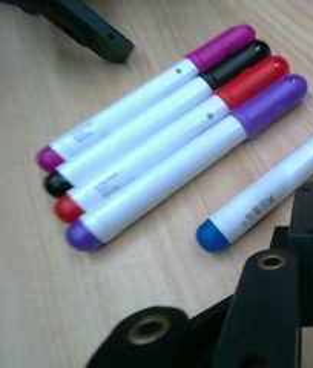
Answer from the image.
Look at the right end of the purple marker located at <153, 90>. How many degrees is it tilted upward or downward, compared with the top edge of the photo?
33 degrees up.

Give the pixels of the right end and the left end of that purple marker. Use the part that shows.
<252, 27> and <39, 164>

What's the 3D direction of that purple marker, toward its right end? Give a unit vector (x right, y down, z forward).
[0.76, -0.65, 0.04]

